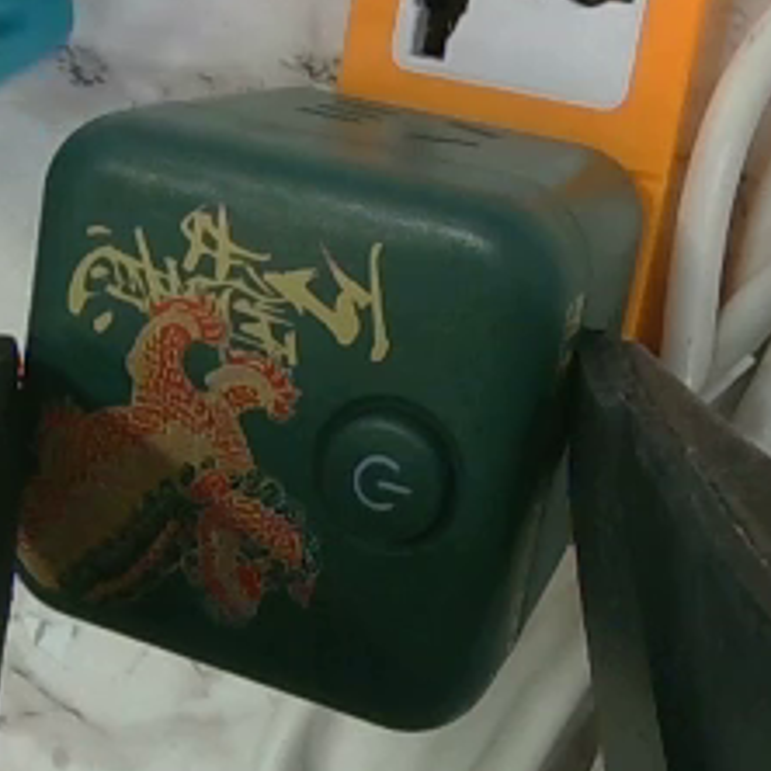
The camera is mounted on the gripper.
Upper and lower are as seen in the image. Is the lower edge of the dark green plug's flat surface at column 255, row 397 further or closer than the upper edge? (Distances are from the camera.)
Further.
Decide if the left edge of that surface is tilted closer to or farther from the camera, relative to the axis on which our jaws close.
Farther from the camera.
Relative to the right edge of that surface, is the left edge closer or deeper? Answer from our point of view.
Deeper.
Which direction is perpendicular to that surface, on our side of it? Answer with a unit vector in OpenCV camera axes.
x=-0.30, y=0.23, z=-0.93
